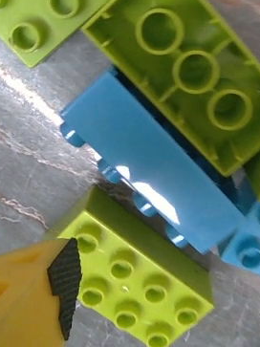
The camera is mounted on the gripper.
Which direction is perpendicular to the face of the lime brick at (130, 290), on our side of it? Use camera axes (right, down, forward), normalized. [-0.07, 0.43, -0.90]
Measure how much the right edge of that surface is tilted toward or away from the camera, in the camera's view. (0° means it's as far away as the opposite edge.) Toward the camera by 4 degrees.
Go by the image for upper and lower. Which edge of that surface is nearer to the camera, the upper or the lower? The upper edge.
